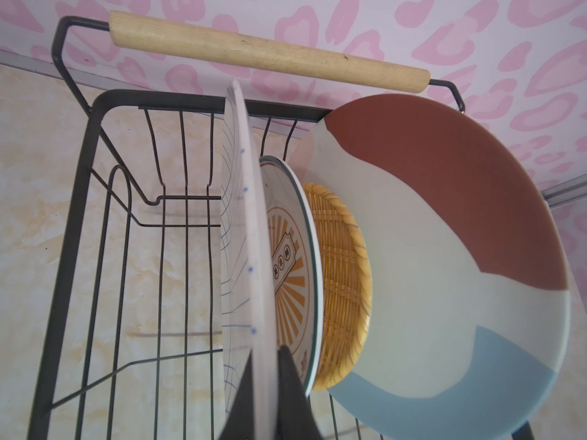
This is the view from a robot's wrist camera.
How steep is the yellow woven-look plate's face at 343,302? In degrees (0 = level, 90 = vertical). 79 degrees
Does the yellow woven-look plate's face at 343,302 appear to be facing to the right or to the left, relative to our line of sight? To the left
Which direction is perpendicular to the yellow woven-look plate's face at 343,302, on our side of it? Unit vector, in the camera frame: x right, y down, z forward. x=-0.86, y=-0.14, z=-0.49
